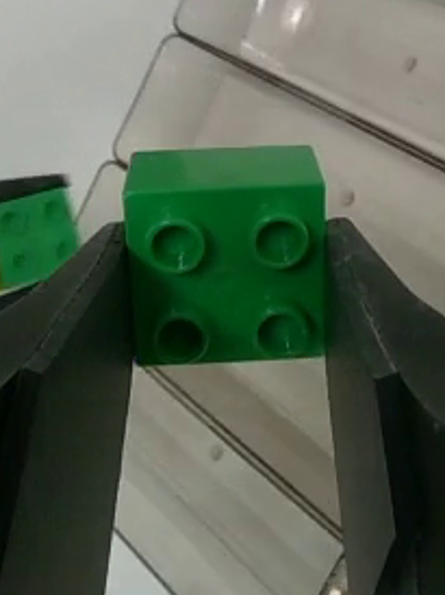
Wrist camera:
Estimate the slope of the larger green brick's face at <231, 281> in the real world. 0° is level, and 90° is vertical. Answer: 43°
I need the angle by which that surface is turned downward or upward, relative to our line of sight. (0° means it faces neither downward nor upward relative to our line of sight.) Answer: 22° downward
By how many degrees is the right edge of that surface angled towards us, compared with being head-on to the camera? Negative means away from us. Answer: 0
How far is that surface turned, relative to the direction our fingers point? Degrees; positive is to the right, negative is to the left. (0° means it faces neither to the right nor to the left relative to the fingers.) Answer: 3
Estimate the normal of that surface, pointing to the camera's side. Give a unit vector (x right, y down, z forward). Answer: (-0.01, 0.39, -0.92)
